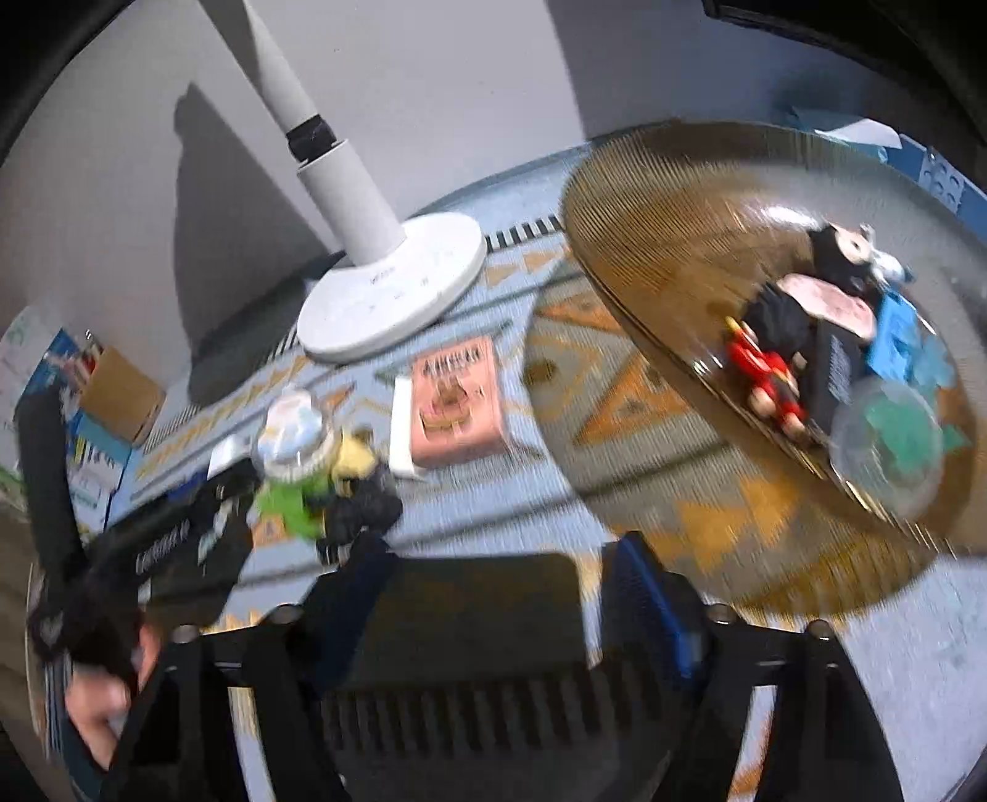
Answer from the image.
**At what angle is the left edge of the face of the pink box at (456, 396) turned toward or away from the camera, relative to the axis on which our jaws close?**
Away by 18 deg.

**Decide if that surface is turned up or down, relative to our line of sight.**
Up.

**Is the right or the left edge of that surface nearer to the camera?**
Right.

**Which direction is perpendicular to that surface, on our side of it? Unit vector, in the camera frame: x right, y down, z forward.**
x=-0.31, y=-0.57, z=-0.76

